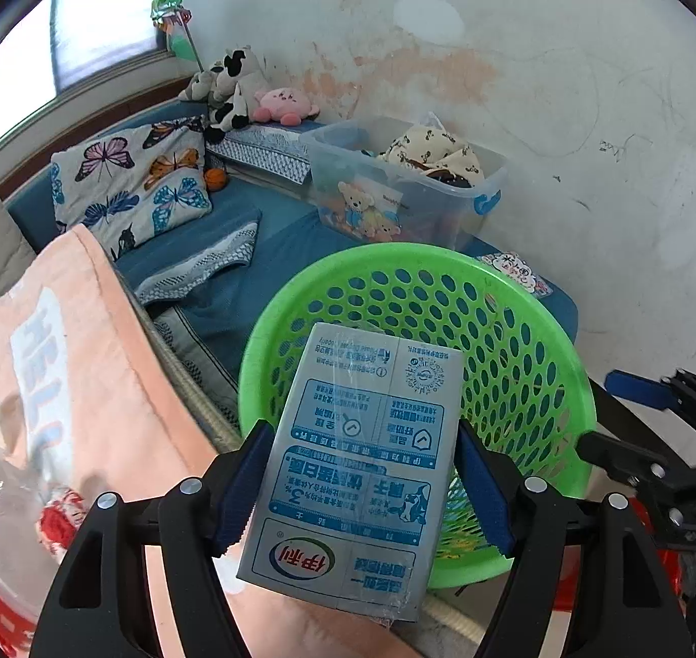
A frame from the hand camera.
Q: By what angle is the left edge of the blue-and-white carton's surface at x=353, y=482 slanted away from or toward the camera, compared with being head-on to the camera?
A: 1° away from the camera.
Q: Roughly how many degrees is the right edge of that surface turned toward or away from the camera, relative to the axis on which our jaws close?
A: 1° toward the camera.
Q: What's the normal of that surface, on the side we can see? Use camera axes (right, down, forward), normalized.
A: [-0.03, -0.57, -0.82]
